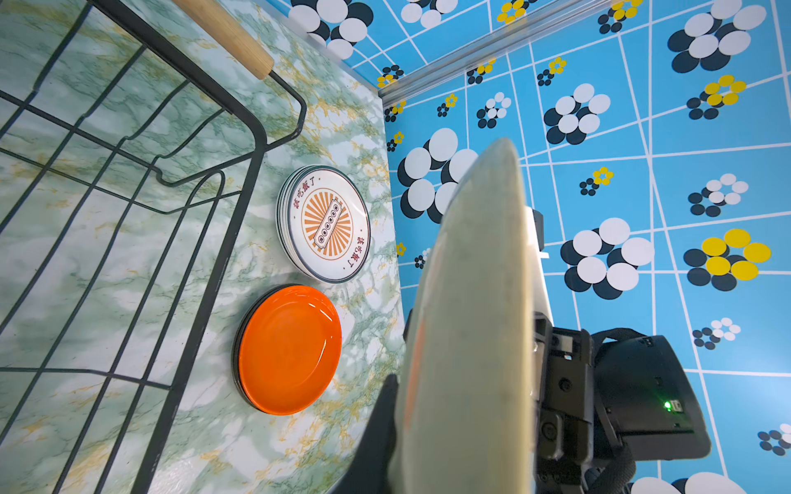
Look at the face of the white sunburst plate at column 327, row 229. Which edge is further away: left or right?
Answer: right
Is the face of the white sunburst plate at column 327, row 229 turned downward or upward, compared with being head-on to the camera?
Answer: up
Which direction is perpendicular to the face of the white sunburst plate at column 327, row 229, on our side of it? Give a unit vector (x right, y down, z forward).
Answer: [0.83, -0.13, -0.54]
